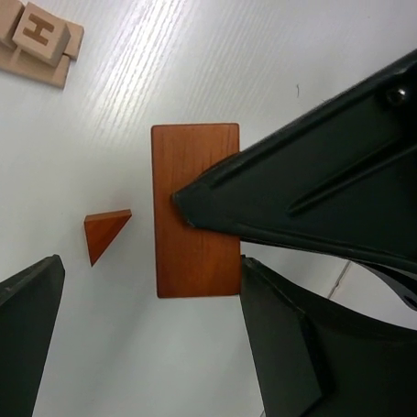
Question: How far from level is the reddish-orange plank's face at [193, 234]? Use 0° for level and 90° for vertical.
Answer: 11 degrees.

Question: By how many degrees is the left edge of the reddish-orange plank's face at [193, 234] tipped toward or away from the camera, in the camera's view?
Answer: Toward by 3 degrees.

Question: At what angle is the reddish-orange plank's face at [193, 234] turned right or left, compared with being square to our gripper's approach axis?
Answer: Left by 2 degrees.

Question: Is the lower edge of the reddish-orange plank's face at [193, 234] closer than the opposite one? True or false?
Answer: False.

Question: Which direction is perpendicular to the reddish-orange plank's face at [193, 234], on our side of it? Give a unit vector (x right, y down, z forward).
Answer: x=0.09, y=0.08, z=-0.99

